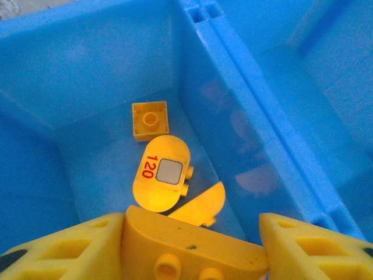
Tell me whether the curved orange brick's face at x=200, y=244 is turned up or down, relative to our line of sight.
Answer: up
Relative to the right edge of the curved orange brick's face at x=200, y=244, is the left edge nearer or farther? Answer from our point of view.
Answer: nearer
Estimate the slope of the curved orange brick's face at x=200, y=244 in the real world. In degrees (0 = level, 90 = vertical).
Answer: 60 degrees
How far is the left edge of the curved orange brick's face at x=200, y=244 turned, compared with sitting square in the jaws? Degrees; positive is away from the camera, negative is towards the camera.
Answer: -14
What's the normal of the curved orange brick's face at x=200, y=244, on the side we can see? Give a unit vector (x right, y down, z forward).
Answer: [0.22, -0.95, -0.22]
